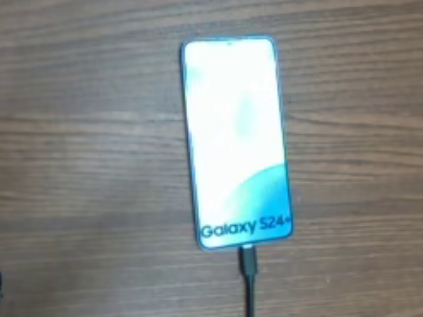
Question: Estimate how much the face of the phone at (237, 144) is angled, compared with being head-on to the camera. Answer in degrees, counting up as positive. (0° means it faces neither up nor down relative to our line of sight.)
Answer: 1

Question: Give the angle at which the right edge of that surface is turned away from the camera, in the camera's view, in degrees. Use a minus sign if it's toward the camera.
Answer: 14

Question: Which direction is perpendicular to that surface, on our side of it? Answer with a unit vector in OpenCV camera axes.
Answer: (0.20, 0.00, -0.98)

